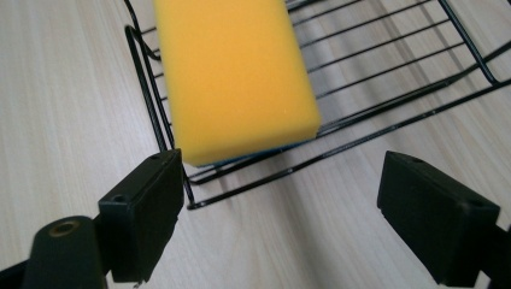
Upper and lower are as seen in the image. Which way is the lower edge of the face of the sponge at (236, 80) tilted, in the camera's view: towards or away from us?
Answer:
towards
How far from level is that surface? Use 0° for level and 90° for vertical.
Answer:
0°
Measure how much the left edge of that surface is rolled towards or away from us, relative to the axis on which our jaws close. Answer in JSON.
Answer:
{"direction": "away", "degrees": 4}
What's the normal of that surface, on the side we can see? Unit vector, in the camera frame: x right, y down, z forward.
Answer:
x=-0.06, y=-0.23, z=-0.97
